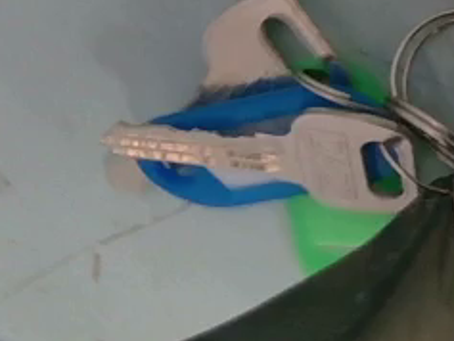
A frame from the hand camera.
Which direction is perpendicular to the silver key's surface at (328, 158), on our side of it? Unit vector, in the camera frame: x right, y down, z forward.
x=-0.36, y=0.54, z=-0.76

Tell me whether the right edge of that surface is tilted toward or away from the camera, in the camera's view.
toward the camera

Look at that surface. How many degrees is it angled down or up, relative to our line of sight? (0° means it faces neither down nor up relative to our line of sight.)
33 degrees down

